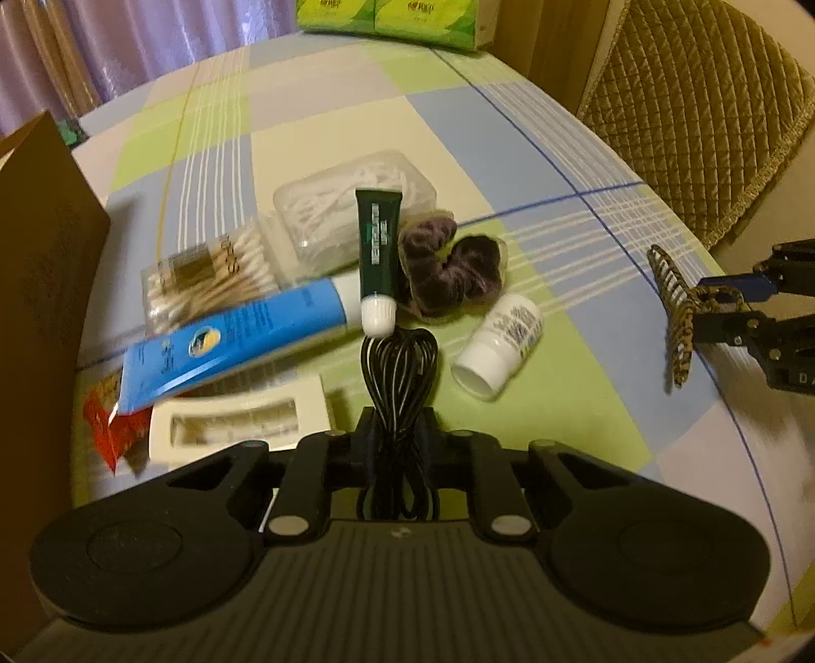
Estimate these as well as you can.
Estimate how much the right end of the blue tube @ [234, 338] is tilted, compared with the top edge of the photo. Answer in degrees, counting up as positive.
22
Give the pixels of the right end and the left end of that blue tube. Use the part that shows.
[363, 288] and [109, 390]
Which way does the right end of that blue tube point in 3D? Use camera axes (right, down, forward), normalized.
x=0.91, y=-0.36, z=0.22
